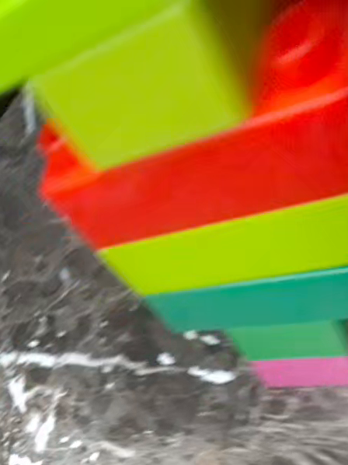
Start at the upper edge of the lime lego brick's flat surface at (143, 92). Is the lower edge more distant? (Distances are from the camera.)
Yes
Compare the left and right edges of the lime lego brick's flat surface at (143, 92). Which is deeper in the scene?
Left
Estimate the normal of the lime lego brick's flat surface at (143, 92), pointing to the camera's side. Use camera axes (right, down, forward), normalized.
[-0.19, 0.79, -0.58]
